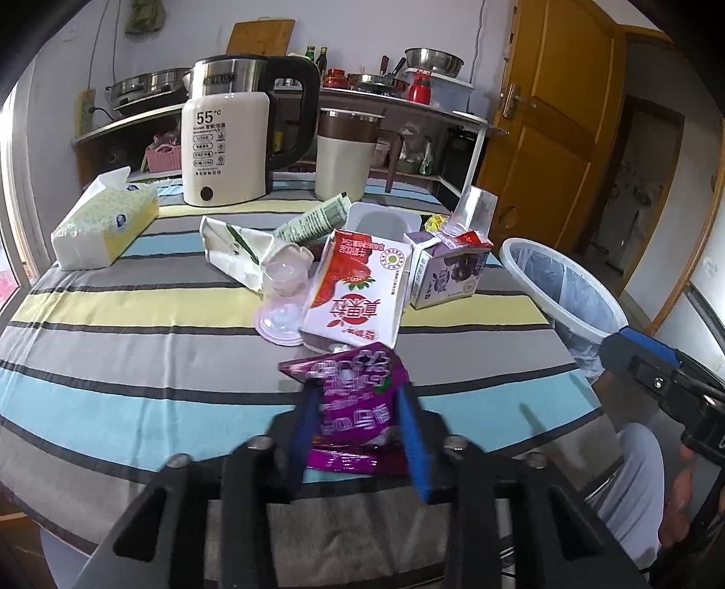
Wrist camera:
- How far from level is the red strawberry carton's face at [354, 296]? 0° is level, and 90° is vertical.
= 21°
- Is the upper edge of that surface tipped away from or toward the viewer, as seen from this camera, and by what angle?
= 32° away from the viewer
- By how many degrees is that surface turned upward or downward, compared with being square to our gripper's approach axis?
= 43° upward
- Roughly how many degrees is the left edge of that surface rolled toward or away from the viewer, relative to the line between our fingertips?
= 5° toward the viewer
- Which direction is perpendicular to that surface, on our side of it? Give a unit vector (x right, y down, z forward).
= x=0.11, y=-0.53, z=-0.84
